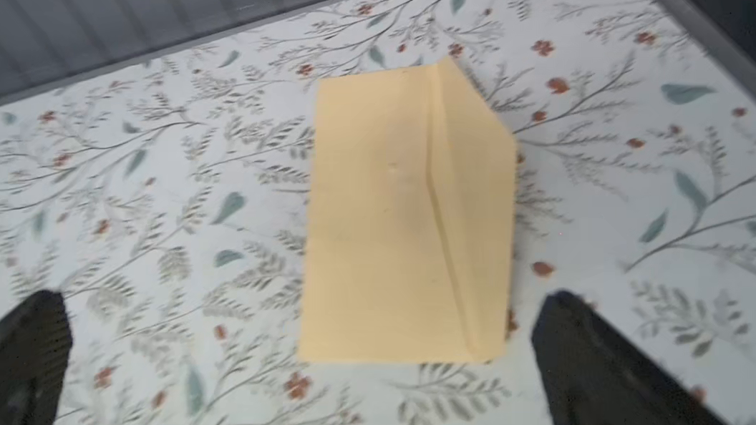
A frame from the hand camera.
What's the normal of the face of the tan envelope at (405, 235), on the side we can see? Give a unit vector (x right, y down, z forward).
(-0.15, -0.46, -0.88)

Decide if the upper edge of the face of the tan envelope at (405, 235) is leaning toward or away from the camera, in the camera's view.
away

